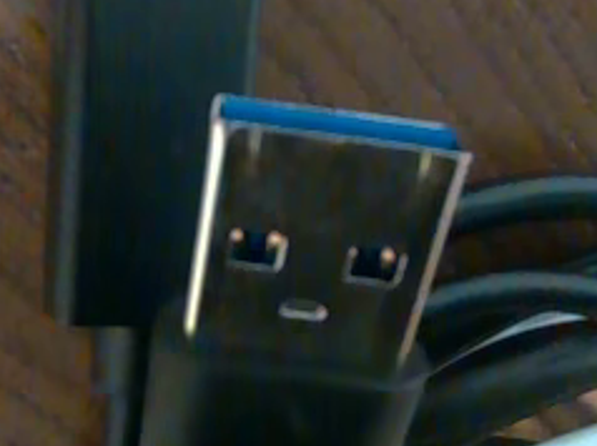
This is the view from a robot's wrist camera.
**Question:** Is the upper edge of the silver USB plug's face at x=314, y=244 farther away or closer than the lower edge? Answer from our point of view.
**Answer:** closer

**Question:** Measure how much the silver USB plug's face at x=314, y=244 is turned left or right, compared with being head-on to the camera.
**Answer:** 11 degrees right

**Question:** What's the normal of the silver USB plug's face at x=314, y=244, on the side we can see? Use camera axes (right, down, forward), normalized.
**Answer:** (0.16, 0.34, -0.93)

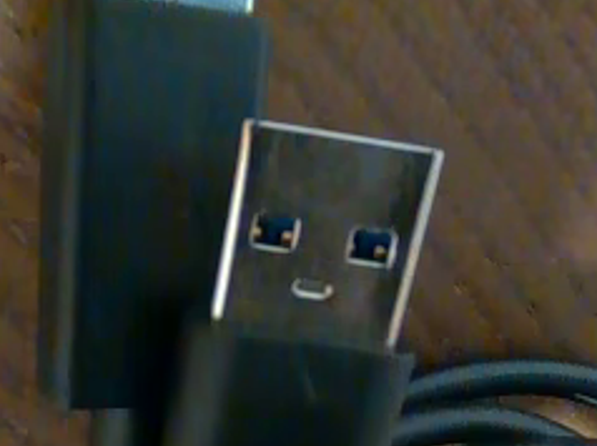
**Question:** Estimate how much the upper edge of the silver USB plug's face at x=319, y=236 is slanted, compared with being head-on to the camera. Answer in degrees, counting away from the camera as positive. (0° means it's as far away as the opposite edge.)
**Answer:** -6

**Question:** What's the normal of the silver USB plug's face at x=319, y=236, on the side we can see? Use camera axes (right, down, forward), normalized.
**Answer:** (0.18, 0.09, -0.98)

